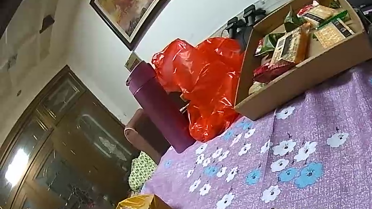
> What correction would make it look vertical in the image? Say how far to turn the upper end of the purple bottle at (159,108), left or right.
turn it right by 34°
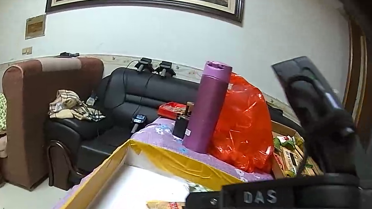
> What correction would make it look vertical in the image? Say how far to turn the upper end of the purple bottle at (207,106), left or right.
turn it left by 19°
